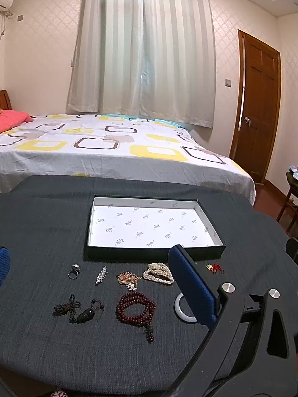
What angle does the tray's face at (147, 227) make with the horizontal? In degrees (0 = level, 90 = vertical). 1°.
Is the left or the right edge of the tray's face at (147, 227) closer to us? The left edge.
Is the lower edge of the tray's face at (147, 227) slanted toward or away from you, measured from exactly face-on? Toward me.
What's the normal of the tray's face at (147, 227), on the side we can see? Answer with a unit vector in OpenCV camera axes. x=0.16, y=-0.85, z=-0.49
